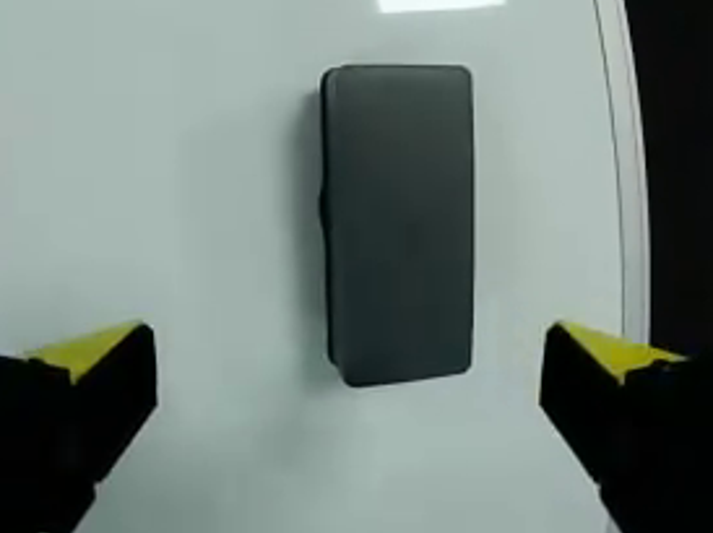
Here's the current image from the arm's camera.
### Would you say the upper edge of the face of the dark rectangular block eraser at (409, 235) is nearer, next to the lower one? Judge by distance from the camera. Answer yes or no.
Yes

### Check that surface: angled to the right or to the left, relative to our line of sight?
Right

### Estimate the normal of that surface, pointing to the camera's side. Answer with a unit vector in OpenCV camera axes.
[0.16, 0.20, -0.97]

